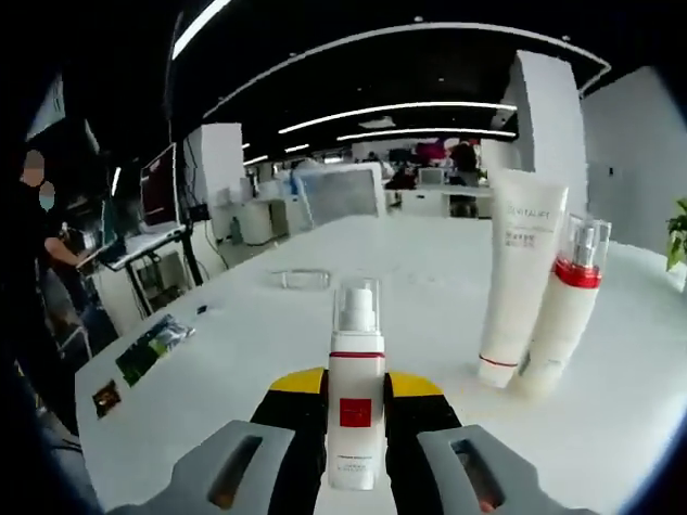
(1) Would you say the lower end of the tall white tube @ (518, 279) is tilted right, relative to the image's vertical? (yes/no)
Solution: no
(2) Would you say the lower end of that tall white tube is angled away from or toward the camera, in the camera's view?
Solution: away
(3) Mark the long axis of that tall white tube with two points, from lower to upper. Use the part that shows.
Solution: (488, 384) and (524, 170)
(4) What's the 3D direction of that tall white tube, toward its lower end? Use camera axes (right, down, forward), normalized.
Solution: [0.11, 0.95, 0.29]
